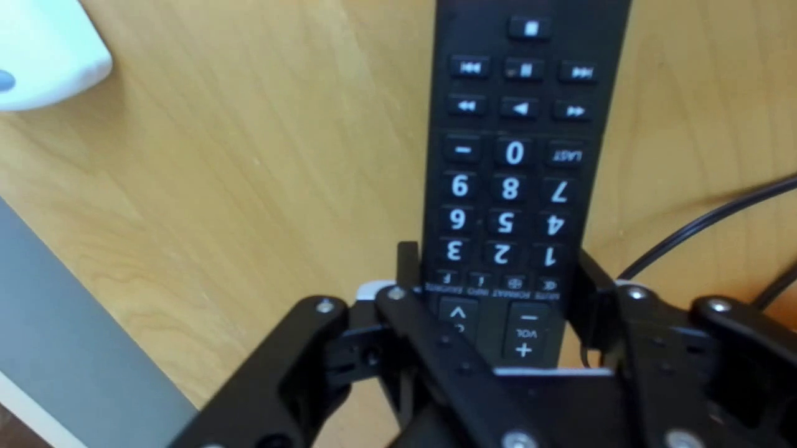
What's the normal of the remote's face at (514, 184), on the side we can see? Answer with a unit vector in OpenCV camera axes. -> (-0.08, 0.38, -0.92)
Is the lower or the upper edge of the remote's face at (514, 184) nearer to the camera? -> upper
